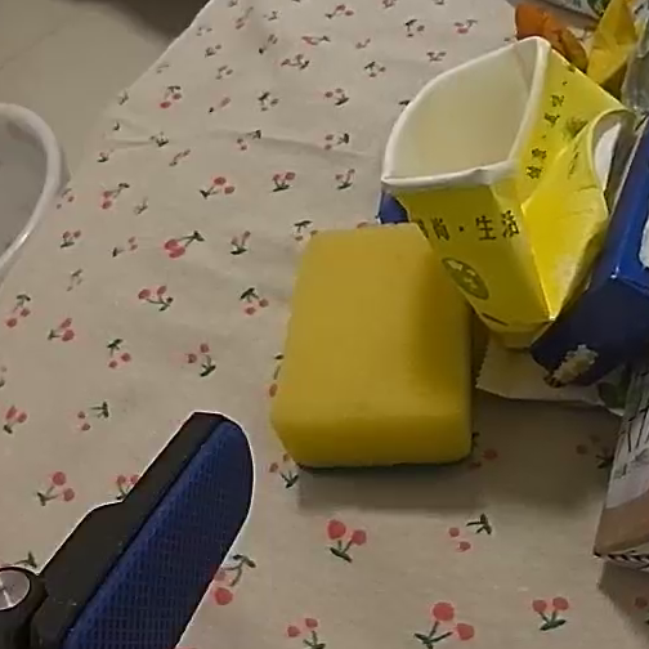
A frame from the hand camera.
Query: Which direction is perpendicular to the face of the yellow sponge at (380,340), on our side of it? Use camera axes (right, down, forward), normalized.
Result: (-0.31, -0.60, -0.74)
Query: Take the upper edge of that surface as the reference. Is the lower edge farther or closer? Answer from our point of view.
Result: Closer
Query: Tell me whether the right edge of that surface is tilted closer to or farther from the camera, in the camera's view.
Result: Closer to the camera
